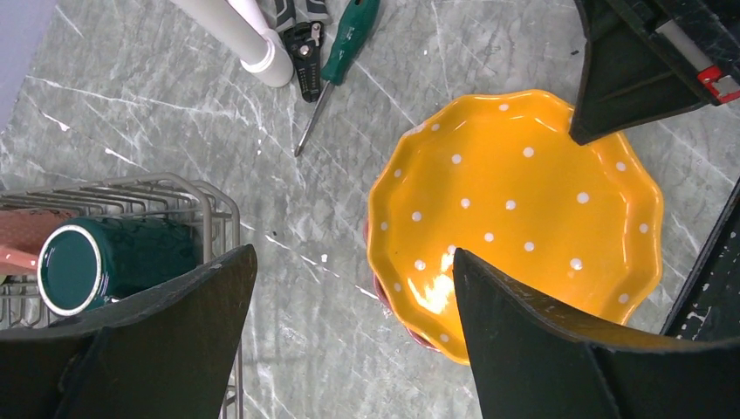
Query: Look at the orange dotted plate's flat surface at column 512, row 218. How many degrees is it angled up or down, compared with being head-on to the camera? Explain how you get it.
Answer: Normal (right, down, forward): x=-0.28, y=-0.02, z=-0.96
Result: 0°
